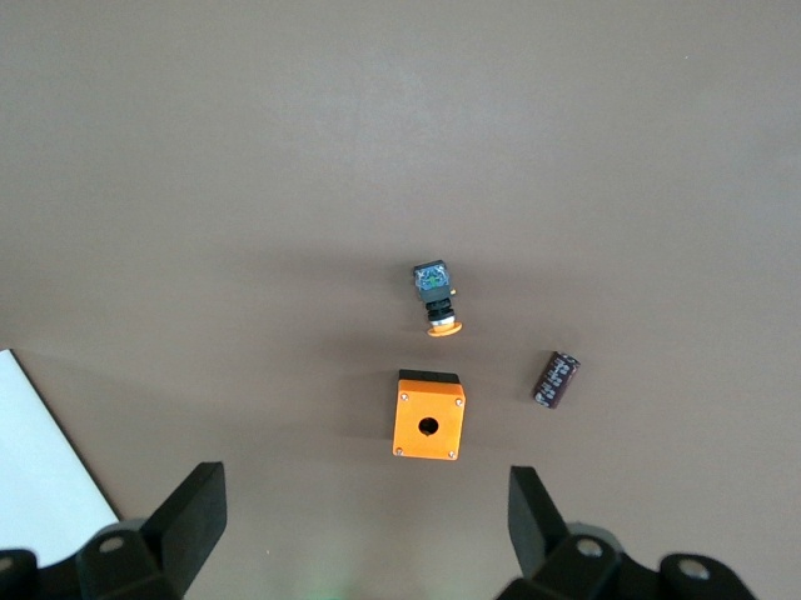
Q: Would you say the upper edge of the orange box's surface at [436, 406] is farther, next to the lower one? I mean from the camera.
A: no
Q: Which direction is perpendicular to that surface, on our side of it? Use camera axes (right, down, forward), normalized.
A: (-0.02, 0.23, -0.97)
